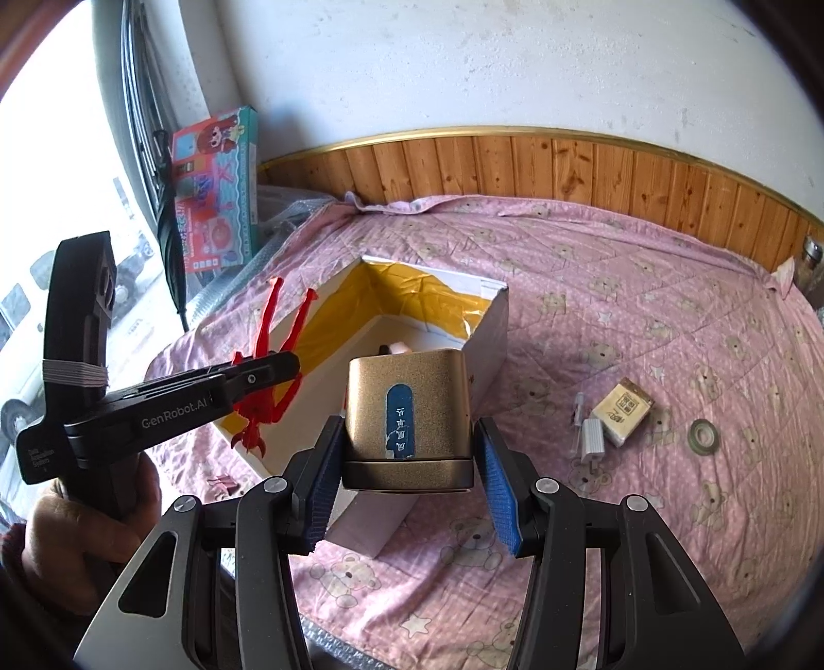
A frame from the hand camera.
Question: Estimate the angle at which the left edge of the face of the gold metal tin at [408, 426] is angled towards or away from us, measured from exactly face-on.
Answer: 11 degrees away from us

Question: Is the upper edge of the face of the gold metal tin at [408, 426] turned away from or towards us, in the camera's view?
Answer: away from us

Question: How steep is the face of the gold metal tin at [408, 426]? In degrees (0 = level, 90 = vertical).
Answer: 18 degrees

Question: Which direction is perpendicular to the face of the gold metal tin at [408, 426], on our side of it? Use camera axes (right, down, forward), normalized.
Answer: [-0.17, -0.45, -0.88]

